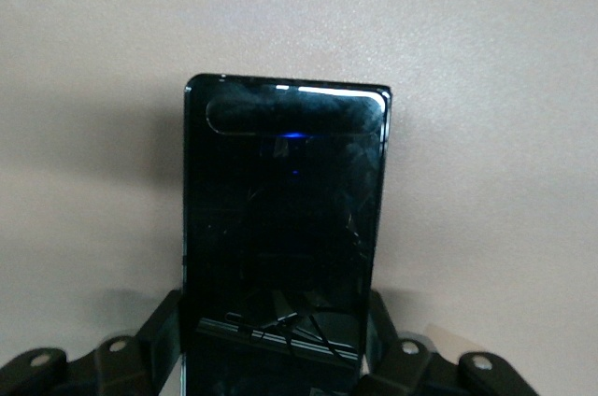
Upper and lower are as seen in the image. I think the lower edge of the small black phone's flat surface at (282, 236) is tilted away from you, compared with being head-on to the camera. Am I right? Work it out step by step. Normal (right, down, forward): x=-0.05, y=0.25, z=-0.97
Result: yes
